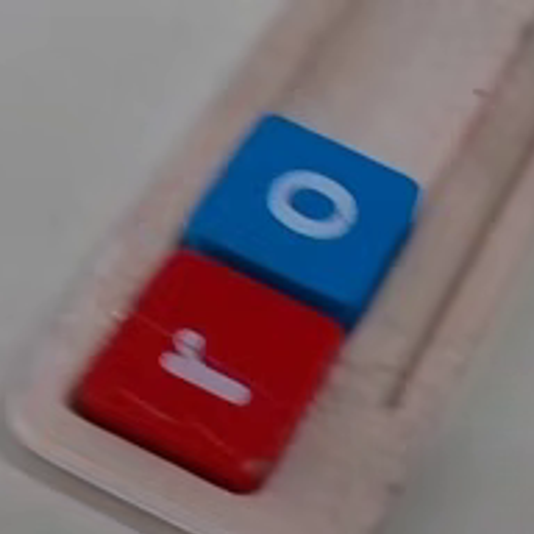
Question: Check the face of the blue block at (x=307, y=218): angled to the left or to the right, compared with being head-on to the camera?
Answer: to the right

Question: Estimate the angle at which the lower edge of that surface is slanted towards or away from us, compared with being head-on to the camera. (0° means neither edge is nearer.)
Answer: towards us by 43°

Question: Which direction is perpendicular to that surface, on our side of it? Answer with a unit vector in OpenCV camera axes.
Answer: (0.13, -0.65, -0.75)

